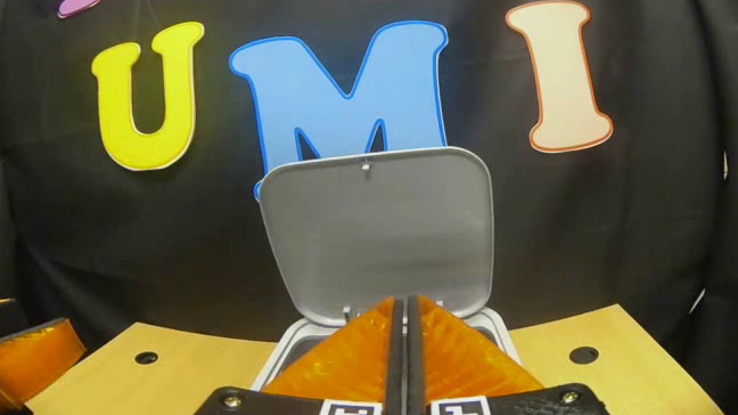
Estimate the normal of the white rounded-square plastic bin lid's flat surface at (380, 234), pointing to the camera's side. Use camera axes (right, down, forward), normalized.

(-0.06, 0.42, -0.91)

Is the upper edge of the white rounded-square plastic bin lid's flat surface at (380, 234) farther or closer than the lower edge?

Closer.

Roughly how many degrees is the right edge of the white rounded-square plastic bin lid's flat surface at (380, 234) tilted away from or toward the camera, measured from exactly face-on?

2 degrees toward.

